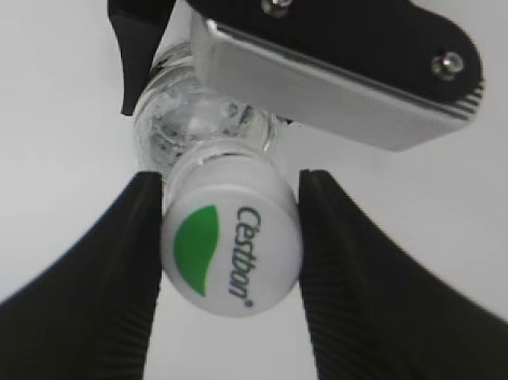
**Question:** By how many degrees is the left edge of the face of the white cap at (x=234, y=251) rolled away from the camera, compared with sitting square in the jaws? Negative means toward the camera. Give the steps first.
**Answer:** Normal (right, down, forward): x=0.02, y=0.34, z=-0.94
Line between the fingertips: x=1.00, y=-0.01, z=0.06
Result: 2

